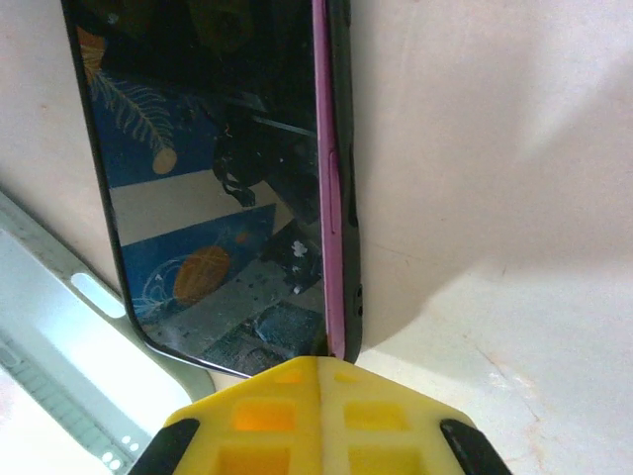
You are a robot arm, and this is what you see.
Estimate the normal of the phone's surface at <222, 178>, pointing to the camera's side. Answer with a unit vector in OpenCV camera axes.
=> (-0.37, 0.28, -0.89)
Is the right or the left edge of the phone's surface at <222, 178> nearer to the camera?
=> the right edge
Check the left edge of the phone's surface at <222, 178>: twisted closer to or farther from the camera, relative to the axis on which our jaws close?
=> farther from the camera
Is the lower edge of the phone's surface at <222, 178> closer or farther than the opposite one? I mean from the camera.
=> farther
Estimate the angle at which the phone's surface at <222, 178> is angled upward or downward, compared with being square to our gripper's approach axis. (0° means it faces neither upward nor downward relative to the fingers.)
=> 9 degrees upward
